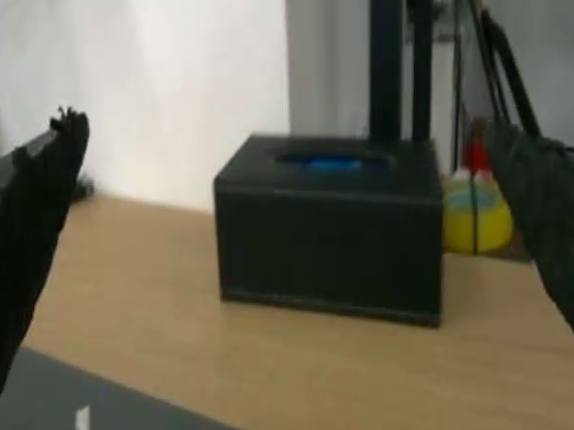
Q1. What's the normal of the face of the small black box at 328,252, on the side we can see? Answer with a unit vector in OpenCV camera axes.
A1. (-0.23, 0.36, -0.91)

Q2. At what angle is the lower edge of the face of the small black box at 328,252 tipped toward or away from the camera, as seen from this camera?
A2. away by 24°

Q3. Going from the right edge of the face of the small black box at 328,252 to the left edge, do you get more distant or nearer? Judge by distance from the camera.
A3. more distant

